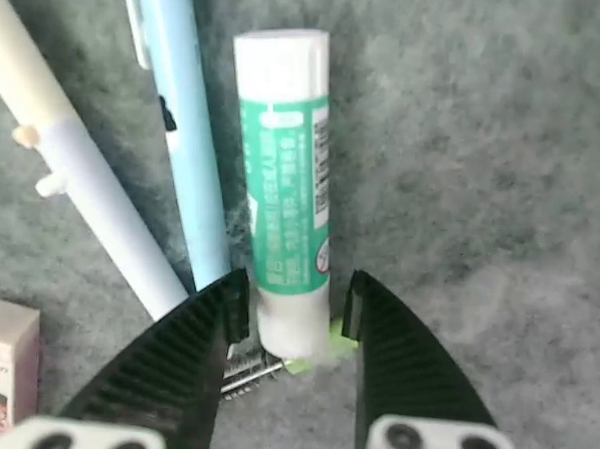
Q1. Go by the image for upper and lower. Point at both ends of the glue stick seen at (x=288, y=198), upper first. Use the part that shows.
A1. (x=281, y=29) and (x=295, y=363)

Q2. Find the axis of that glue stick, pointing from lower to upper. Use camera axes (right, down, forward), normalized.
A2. x=-0.02, y=-0.87, z=-0.49

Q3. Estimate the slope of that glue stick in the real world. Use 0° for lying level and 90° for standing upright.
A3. 1 deg

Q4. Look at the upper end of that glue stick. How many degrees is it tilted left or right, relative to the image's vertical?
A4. left by 2 deg

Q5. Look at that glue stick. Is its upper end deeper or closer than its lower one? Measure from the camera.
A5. closer

